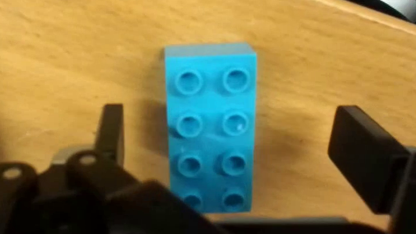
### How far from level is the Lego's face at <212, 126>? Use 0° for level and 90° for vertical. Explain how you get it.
Normal (right, down, forward): x=0.09, y=0.36, z=-0.93
Up: x=0.08, y=0.41, z=-0.91
Result: 4°

